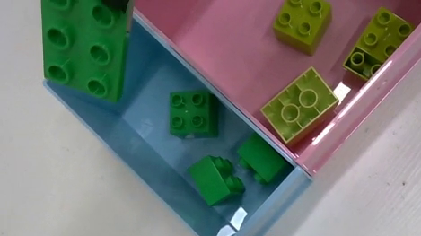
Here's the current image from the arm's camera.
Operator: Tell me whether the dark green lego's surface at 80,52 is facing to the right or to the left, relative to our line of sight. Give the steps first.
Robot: Normal (right, down, forward): (-0.28, 0.36, -0.89)
Result: Left
